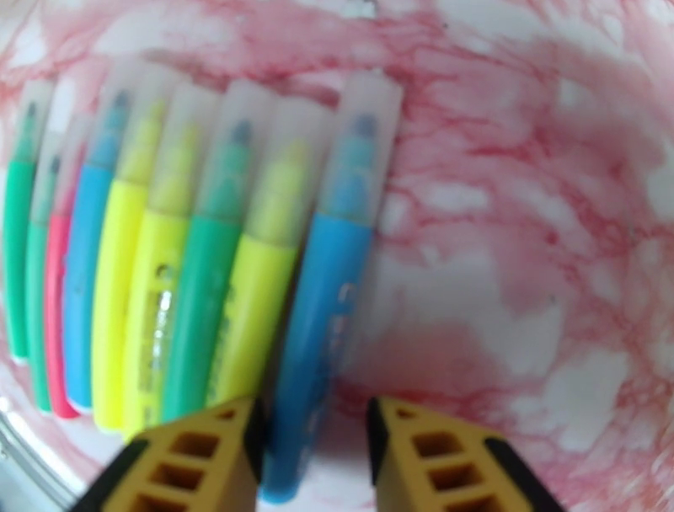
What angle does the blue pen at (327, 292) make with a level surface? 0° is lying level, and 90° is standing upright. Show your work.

Ends: upper (378, 74); lower (270, 502)
Axis, lower to upper (right, down, forward): [0.24, -0.97, -0.02]
Up: [-0.12, 0.13, -0.98]
Result: 8°

